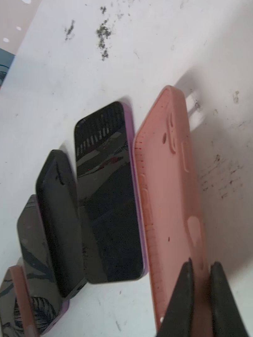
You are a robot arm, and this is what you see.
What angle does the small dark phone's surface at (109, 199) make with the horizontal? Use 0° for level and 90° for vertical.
2 deg.
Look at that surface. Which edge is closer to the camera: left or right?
Right.
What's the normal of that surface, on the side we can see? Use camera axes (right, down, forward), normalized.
x=-0.77, y=-0.05, z=-0.64
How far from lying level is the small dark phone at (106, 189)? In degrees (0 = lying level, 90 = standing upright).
1 deg.
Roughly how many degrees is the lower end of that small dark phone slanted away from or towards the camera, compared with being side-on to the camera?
7 deg towards.
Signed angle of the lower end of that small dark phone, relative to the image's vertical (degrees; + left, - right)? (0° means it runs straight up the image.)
-3
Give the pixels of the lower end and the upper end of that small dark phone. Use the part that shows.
(112, 286) and (100, 101)
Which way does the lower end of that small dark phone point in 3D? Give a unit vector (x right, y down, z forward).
x=0.09, y=0.98, z=-0.18
